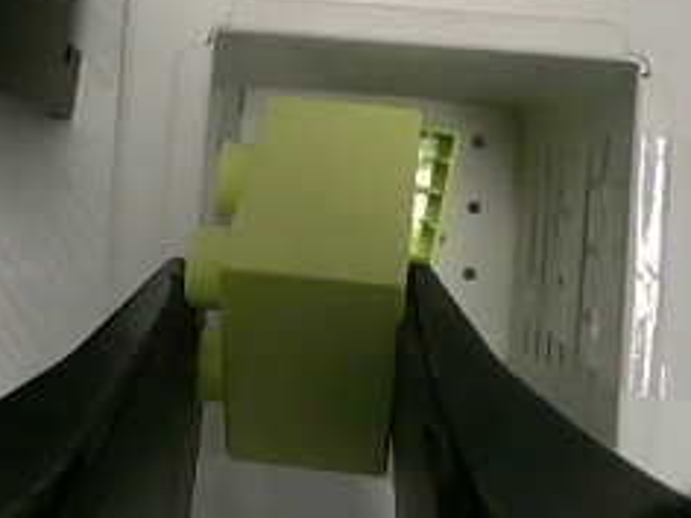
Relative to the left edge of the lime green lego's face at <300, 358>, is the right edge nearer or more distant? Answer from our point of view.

Nearer

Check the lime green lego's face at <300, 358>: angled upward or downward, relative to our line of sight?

Downward

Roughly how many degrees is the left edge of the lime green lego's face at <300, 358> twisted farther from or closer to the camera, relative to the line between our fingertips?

Farther from the camera by 5 degrees

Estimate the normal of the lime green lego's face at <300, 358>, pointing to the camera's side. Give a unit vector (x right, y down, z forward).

x=-0.09, y=0.63, z=-0.77

